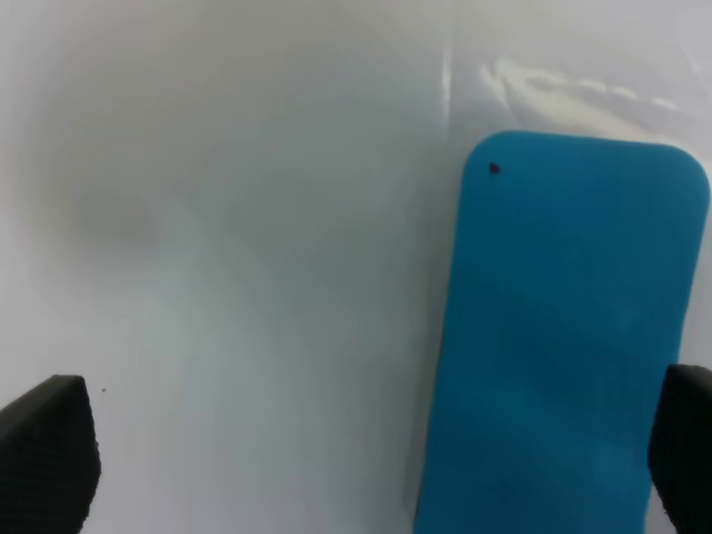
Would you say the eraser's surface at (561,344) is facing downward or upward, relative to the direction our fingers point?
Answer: upward
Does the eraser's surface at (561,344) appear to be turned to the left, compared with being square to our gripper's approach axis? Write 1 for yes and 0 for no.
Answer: 1
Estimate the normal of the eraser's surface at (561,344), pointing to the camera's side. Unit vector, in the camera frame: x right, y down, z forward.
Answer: (-0.30, 0.02, -0.95)
